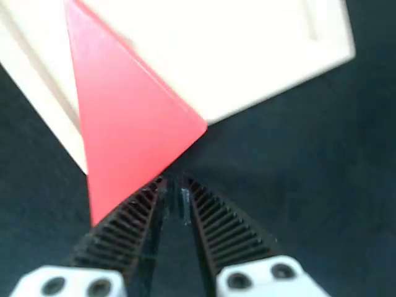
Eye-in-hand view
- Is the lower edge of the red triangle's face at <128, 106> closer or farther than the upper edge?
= Farther.
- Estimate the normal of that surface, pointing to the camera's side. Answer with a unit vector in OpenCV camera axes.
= [0.06, 0.45, -0.89]
